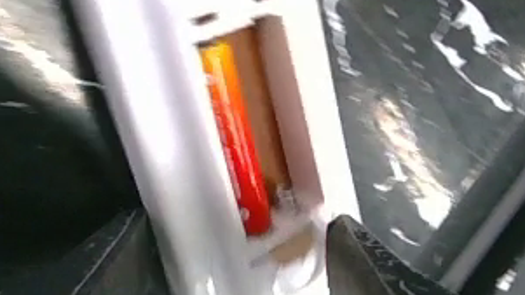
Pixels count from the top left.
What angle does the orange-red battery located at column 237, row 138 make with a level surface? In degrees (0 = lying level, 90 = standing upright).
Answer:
1°
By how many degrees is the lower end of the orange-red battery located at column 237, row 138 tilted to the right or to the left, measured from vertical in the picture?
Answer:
14° to the right
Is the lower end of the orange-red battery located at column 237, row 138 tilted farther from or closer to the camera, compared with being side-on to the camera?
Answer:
Farther from the camera
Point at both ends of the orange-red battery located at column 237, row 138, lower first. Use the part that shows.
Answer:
column 261, row 234 and column 213, row 42
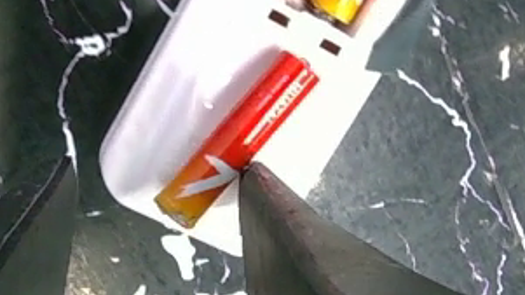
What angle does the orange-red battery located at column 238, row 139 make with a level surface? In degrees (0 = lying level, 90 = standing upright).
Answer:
7°
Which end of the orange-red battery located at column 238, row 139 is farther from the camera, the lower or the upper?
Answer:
The lower end
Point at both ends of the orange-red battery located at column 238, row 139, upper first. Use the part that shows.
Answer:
column 307, row 62 and column 169, row 216
